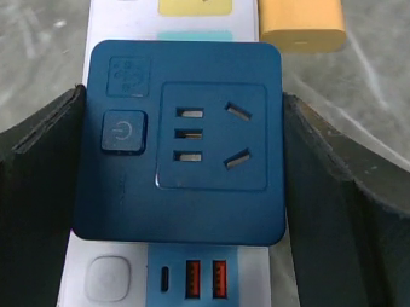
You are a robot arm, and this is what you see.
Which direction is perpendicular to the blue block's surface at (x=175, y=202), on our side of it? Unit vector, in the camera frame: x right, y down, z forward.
x=-0.04, y=-0.15, z=-0.99

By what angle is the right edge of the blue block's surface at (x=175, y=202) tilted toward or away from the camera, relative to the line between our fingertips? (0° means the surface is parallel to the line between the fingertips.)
Toward the camera by 2°

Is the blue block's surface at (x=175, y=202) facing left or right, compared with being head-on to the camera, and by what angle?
Left by 5°

